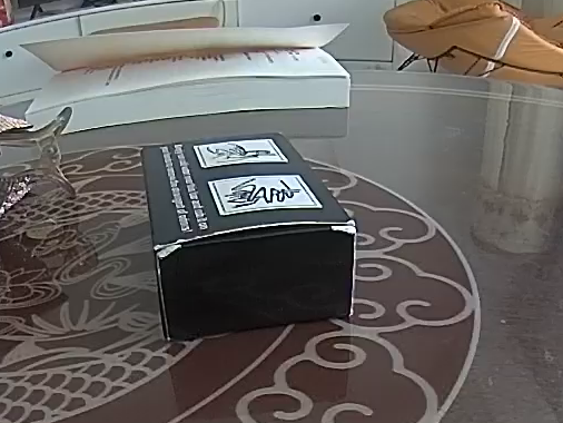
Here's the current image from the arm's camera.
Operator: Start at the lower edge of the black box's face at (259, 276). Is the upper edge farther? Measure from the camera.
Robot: No.
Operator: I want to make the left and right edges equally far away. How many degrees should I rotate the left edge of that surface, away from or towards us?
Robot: Turn it 12 degrees away from us.
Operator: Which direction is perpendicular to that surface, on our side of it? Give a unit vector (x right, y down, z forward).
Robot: x=0.20, y=0.37, z=-0.91
